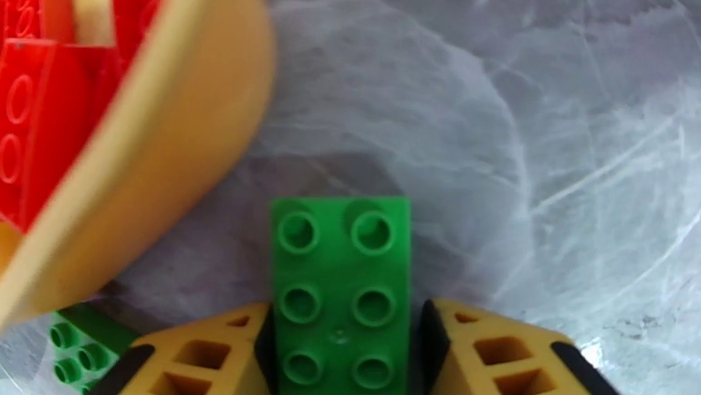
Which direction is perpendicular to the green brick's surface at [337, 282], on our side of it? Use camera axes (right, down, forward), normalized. x=-0.08, y=0.01, z=-1.00
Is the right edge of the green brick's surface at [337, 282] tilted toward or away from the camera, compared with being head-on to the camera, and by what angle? toward the camera by 7°
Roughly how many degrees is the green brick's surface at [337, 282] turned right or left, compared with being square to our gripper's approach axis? left by 6°
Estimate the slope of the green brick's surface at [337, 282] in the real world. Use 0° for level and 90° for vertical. 3°
